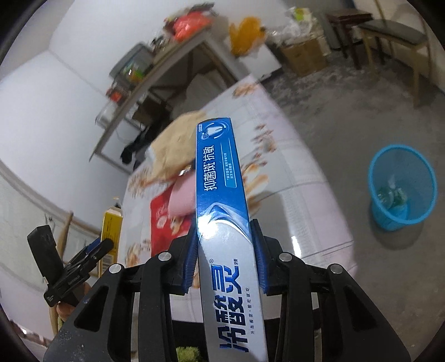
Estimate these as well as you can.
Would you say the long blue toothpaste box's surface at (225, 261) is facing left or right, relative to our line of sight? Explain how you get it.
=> Normal (right, down, forward): (-0.18, -0.57, -0.80)
Result: left
